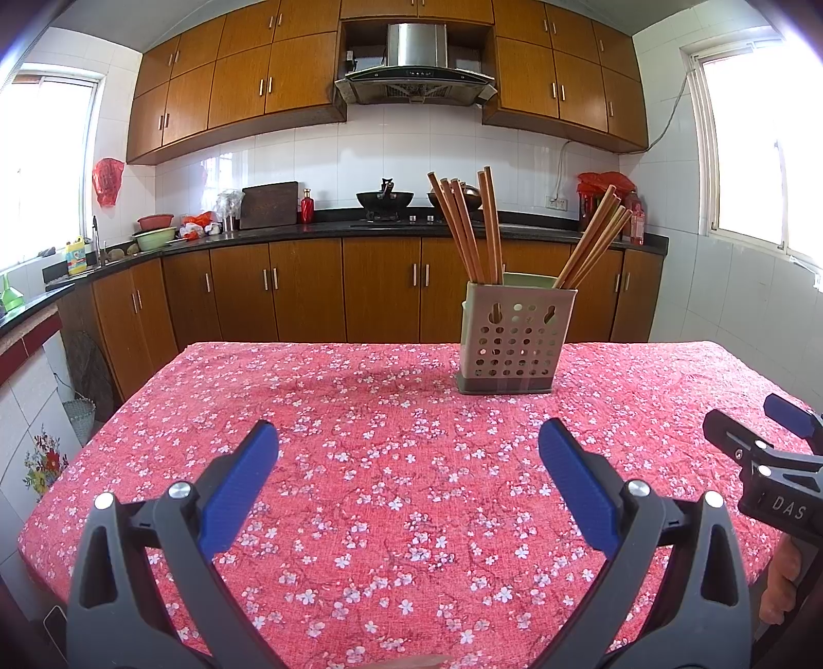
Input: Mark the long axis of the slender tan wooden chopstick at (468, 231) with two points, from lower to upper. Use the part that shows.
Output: (481, 283) and (454, 179)
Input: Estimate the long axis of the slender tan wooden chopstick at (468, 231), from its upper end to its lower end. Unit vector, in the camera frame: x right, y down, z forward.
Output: (0.31, 0.70, 0.65)
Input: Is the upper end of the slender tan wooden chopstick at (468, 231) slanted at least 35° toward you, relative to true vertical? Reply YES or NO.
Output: NO
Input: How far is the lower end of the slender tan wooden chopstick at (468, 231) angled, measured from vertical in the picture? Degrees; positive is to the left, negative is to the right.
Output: -15
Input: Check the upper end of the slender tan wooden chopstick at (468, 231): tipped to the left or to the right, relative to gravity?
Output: left
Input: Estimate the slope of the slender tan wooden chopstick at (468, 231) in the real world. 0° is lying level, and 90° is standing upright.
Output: 62°
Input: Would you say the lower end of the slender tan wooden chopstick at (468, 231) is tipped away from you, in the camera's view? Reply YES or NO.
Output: YES
